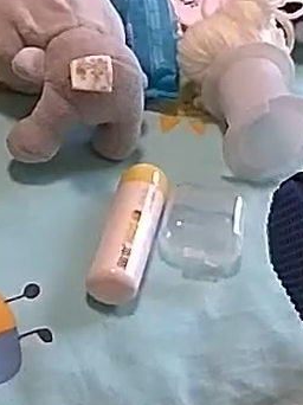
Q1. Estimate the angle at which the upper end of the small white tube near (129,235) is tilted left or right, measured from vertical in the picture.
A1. right by 17 degrees

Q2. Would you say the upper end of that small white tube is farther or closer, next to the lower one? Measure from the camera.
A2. farther

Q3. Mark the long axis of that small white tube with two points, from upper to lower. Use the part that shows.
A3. (149,164) and (107,305)

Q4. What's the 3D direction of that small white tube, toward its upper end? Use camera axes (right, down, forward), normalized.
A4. (0.19, -0.73, 0.66)

